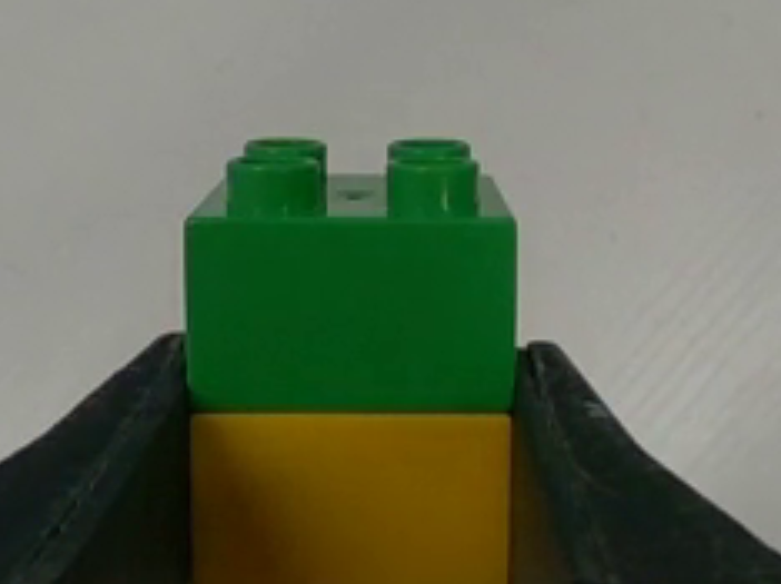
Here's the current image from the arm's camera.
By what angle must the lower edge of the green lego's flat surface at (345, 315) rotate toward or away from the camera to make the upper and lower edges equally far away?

Turn it 13 degrees toward the camera.

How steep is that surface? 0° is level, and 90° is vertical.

35 degrees.

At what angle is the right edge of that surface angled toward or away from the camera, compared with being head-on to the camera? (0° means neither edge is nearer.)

3 degrees toward.

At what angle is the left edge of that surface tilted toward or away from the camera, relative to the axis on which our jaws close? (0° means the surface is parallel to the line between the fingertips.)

0 degrees.

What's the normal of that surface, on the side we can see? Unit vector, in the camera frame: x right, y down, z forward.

x=-0.01, y=0.21, z=-0.98

